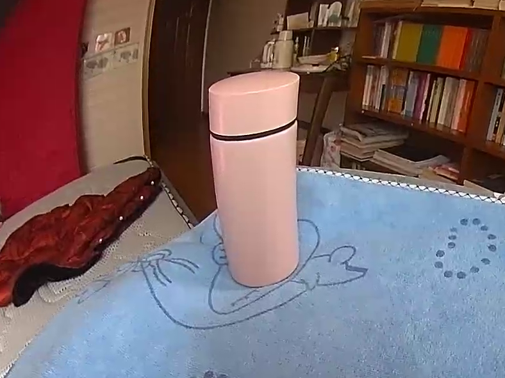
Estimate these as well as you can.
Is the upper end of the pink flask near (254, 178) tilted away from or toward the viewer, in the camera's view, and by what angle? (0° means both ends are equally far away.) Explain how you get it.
Ends: upper (256, 71); lower (263, 286)
Axis, lower to upper (right, down, forward): (-0.09, -0.88, -0.46)
Result: 28 deg toward the viewer
